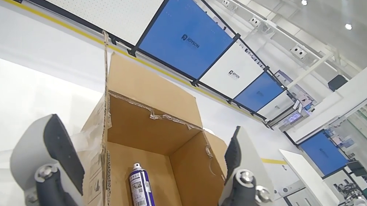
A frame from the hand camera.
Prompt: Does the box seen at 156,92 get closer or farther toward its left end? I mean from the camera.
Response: closer

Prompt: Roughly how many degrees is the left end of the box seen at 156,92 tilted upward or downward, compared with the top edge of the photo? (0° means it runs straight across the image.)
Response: up by 26°

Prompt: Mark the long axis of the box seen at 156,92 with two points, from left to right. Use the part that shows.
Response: 105,68 and 206,117

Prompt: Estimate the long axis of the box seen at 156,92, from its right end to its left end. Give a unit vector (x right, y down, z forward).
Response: (-0.68, -0.35, -0.64)

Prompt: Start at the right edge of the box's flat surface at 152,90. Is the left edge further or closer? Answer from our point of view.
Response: closer

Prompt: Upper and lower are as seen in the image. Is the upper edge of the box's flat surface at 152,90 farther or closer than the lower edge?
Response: farther

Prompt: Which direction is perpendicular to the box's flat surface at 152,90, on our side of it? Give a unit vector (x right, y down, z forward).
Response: (0.71, -0.51, -0.48)

